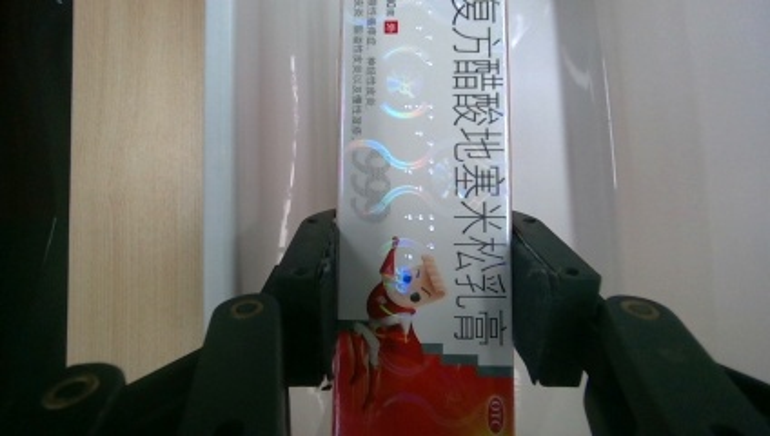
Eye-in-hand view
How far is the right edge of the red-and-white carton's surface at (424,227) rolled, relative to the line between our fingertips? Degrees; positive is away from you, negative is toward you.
-3
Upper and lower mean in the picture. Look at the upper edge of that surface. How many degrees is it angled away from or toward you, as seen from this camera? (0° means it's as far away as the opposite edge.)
5° away from me.
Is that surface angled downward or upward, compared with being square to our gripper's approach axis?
Upward.
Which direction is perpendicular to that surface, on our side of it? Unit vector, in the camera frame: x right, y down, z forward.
x=-0.05, y=-0.12, z=-0.99
